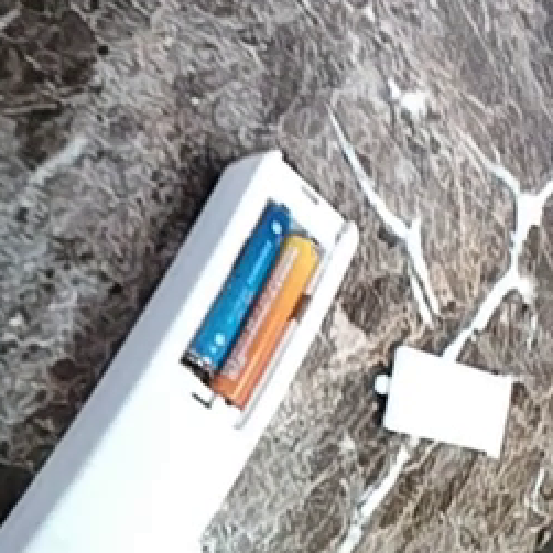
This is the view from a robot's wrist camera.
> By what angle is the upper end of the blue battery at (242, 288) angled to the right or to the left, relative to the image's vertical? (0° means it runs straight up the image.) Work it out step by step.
Ends: upper (283, 207); lower (198, 367)
Result: to the right by 28 degrees
